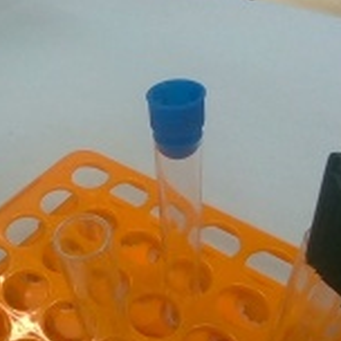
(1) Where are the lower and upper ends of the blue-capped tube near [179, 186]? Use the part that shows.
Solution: [182, 295] and [175, 79]
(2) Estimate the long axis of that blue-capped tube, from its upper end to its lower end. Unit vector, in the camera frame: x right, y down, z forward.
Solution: (0.03, 0.72, 0.69)
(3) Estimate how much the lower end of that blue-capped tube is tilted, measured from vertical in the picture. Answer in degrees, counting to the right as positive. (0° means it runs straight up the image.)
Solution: 2
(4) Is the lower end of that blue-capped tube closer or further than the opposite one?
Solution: Further
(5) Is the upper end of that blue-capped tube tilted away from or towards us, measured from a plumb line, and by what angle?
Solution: 2 degrees towards us
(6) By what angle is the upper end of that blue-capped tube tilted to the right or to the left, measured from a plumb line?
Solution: 6 degrees to the left
